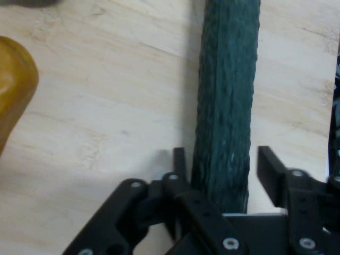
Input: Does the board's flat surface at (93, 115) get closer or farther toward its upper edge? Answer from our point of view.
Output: Farther.
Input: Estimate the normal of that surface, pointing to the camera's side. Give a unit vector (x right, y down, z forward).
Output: x=0.23, y=-0.28, z=-0.93
